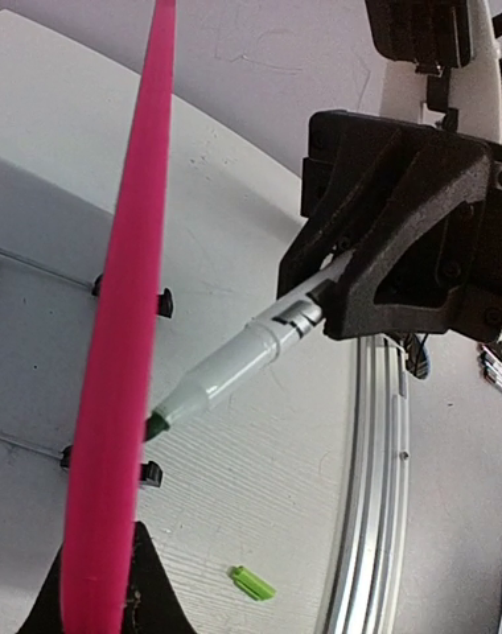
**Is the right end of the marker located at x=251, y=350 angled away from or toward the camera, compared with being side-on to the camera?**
Away from the camera.

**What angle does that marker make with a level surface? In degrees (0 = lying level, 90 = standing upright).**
12 degrees.

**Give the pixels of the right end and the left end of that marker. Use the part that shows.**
x=352, y=255 and x=146, y=439

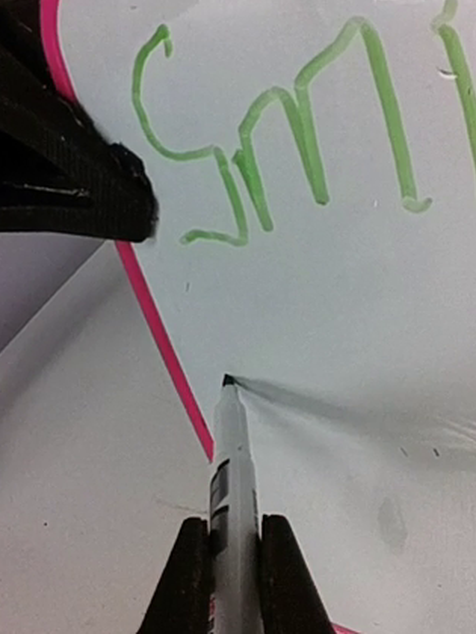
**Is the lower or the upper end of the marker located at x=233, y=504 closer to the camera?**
The lower end.

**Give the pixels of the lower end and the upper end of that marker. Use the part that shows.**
x=238, y=633 and x=229, y=375

